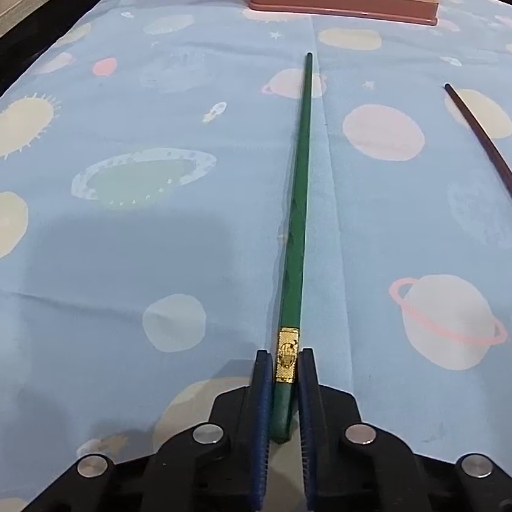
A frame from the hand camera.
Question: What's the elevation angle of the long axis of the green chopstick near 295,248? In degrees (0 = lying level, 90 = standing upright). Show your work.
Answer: Ends: lower 278,443; upper 309,53
Axis, upper to lower (right, down, forward): [-0.12, 0.84, -0.53]
Up: [-0.03, -0.53, -0.85]
Result: 1 deg

